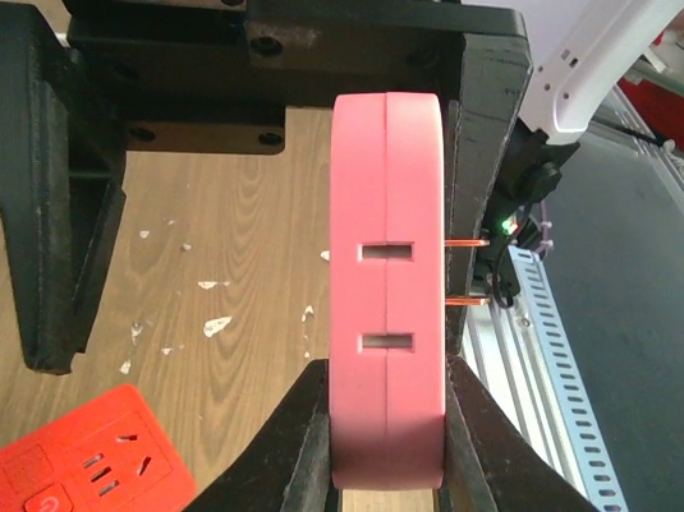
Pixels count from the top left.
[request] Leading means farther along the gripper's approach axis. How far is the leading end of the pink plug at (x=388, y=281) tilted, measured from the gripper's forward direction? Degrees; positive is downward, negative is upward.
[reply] -60
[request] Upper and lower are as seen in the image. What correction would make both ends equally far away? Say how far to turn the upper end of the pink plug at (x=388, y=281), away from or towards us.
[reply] Turn it 4 degrees away from us.
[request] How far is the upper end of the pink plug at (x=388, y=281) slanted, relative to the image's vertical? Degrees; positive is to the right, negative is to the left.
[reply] 0
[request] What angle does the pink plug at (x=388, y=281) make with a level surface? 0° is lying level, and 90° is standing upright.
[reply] 36 degrees.
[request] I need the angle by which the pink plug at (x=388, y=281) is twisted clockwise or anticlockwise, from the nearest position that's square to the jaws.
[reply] 0 degrees.
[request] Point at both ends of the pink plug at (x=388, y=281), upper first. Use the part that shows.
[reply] (x=386, y=92) and (x=389, y=489)
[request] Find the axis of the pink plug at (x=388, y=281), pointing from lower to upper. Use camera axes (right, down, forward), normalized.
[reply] x=-0.01, y=-1.00, z=-0.01
